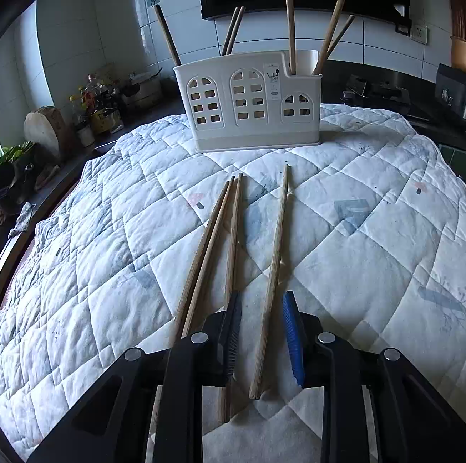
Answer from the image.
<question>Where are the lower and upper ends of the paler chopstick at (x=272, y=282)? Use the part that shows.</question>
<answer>(x=253, y=399) and (x=287, y=164)</answer>
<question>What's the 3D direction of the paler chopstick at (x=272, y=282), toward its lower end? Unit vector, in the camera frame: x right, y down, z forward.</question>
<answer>x=-0.23, y=0.74, z=-0.63</answer>
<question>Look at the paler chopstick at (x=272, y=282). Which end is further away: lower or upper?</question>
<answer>upper</answer>
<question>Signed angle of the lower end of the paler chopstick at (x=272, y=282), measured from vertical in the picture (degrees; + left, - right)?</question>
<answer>8</answer>
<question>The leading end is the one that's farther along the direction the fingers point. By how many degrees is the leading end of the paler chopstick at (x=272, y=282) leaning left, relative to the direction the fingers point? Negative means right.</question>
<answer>-11</answer>
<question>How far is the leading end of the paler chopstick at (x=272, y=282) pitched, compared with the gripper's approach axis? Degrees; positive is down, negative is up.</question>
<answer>-37</answer>
